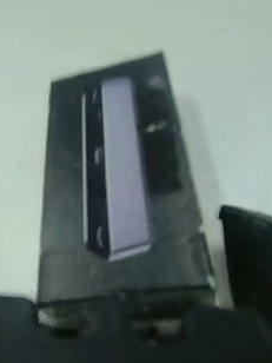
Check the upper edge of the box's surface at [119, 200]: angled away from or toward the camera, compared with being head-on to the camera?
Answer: away
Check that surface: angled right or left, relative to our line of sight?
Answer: left
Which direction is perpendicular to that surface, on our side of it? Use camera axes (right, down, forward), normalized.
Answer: (-0.17, -0.62, -0.76)
